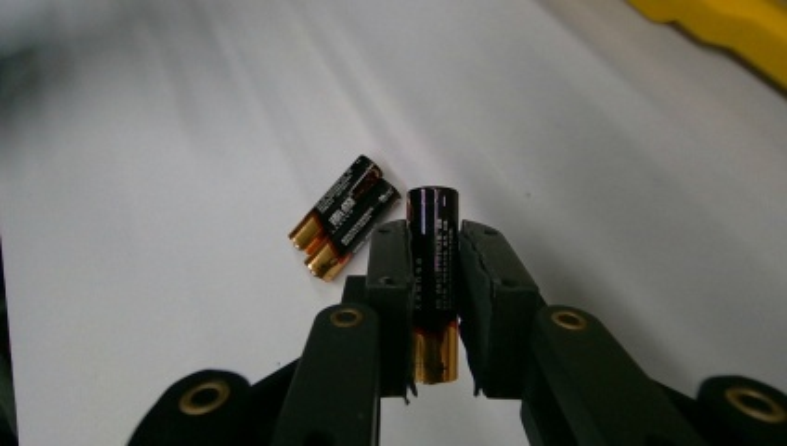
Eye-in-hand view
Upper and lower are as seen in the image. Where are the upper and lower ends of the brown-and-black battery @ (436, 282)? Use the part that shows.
(436, 186) and (436, 383)
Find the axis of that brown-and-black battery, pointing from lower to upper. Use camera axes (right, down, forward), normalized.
(0.01, -0.99, 0.14)
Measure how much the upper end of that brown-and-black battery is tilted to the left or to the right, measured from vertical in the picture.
0°
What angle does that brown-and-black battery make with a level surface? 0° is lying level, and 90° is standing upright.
11°
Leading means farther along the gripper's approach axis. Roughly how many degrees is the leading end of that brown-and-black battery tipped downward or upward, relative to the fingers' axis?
65° upward
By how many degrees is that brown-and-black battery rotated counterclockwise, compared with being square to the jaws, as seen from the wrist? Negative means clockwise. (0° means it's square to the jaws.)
0
